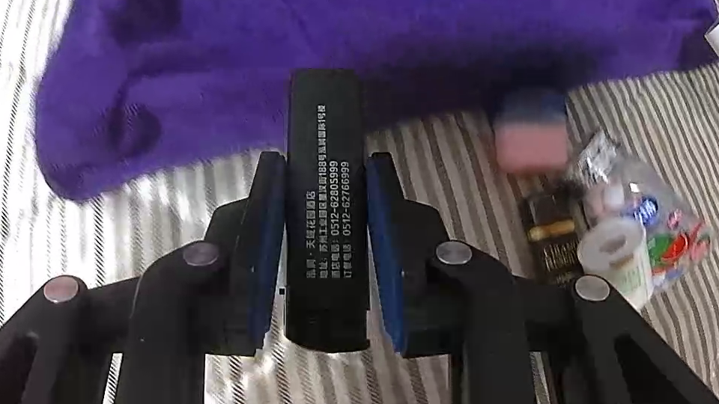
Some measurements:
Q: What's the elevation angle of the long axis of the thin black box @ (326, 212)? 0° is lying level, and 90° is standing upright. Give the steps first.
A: Ends: lower (331, 352); upper (322, 69)
Axis, upper to lower (right, down, forward): [0.05, 0.98, -0.19]
Up: [0.14, -0.26, -0.95]
Result: 4 degrees.
